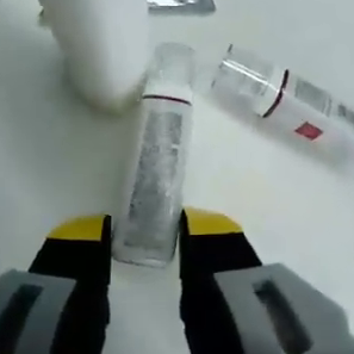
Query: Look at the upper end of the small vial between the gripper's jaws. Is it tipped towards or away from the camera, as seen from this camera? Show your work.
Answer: Ends: upper (179, 44); lower (138, 264)
Axis, lower to upper (right, down, forward): [0.14, -0.95, 0.26]
Result: Away from the camera.
